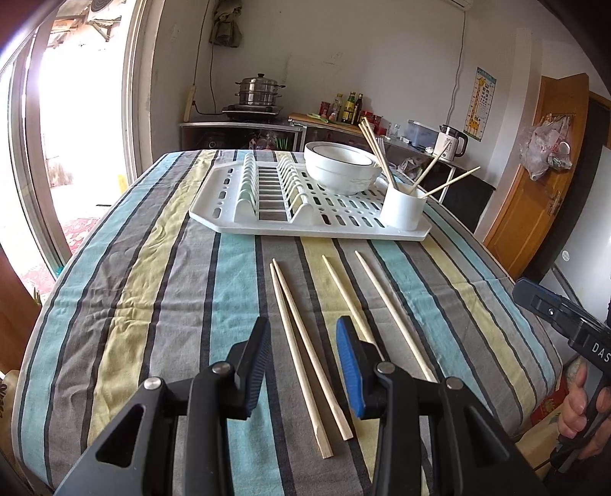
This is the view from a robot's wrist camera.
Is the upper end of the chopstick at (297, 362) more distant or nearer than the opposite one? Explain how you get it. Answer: Ends: upper (270, 263); lower (328, 457)
Axis, lower to upper (right, down, forward): (-0.27, -0.60, 0.75)
Result: More distant.
